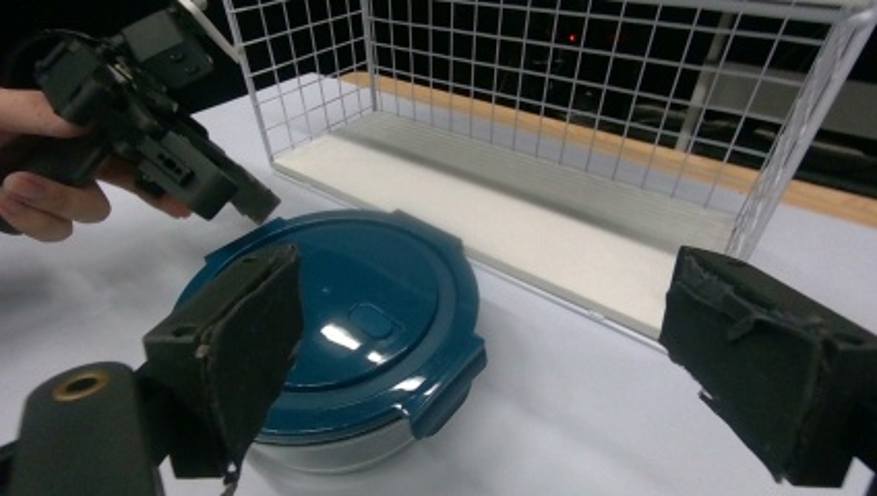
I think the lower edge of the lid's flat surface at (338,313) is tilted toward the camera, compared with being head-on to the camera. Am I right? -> yes
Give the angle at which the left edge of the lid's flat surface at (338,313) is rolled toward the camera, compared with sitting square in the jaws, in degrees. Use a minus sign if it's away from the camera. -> 0
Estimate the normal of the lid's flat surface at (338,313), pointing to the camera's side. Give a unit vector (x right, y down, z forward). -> (0.01, -0.76, -0.64)
